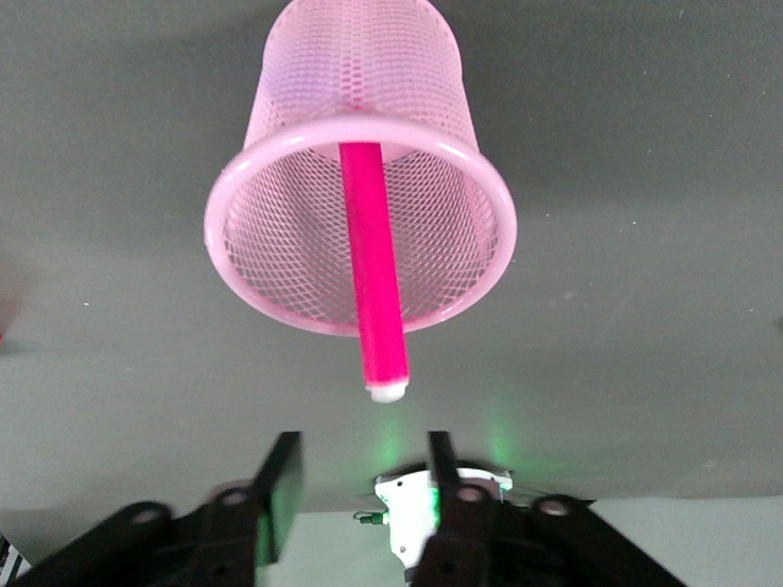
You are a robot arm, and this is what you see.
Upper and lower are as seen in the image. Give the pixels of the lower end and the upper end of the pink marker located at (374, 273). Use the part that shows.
(390, 402) and (358, 141)
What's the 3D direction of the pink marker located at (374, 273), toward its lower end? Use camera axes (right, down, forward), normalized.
x=0.13, y=0.99, z=-0.11
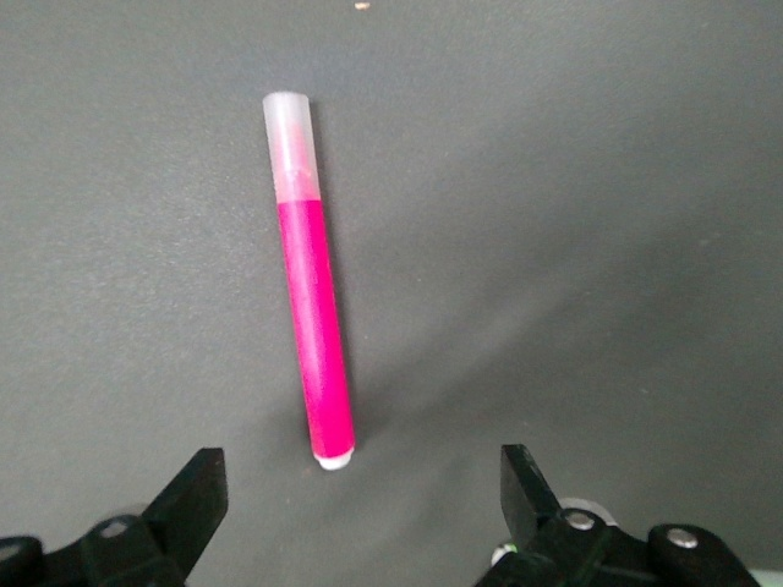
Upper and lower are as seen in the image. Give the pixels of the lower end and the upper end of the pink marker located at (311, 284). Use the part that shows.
(337, 468) and (284, 91)
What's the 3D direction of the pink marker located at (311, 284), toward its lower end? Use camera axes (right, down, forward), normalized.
x=0.12, y=0.99, z=0.09
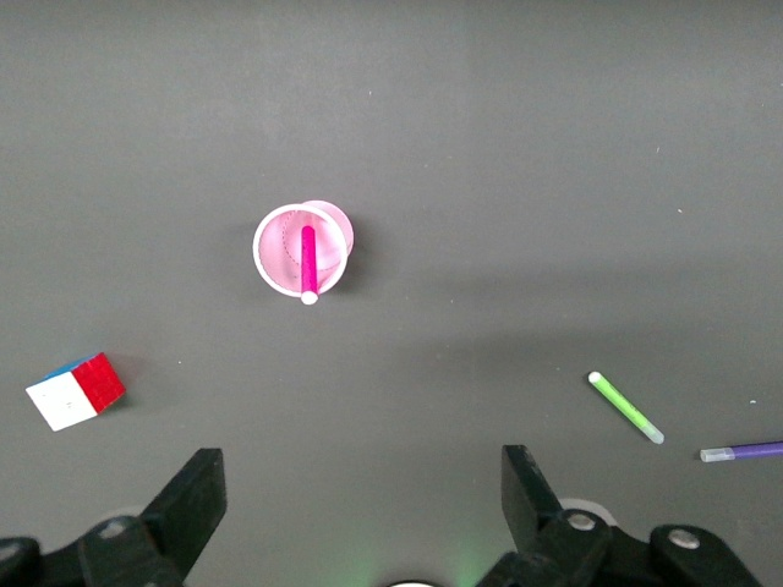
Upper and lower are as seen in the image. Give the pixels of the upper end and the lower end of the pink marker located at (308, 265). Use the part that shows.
(307, 225) and (310, 303)
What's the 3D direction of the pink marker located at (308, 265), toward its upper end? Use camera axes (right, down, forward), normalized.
x=-0.13, y=-0.77, z=0.63
